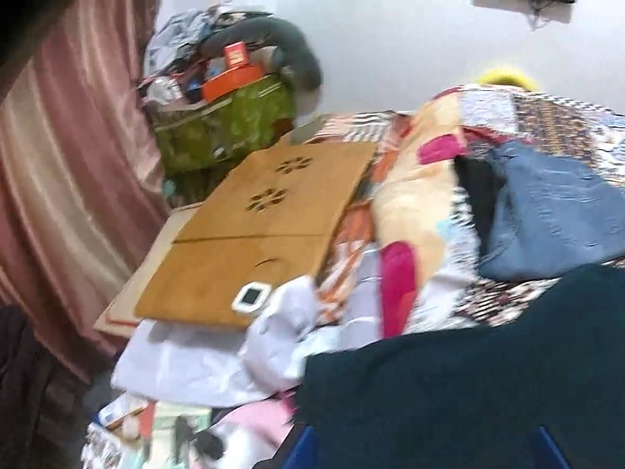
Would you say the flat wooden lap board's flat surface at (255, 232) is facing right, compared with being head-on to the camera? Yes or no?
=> No
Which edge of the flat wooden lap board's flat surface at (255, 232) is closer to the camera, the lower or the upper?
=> Lower
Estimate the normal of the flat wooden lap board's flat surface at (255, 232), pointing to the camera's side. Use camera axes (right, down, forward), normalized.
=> [-0.23, -0.77, -0.60]
